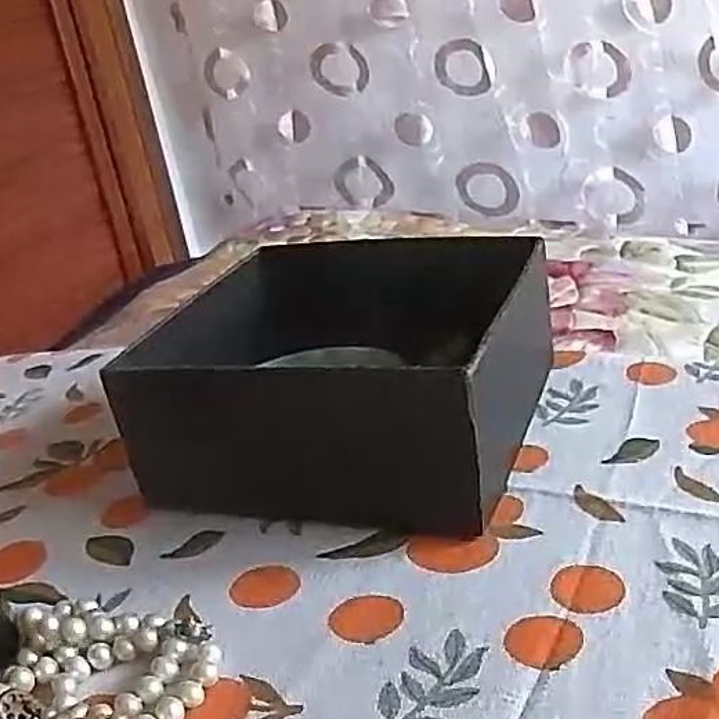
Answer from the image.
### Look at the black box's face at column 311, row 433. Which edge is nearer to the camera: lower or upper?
Upper.

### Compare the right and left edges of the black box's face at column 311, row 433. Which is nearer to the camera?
Right.

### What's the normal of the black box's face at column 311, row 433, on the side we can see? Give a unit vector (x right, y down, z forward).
[-0.35, 0.44, -0.83]

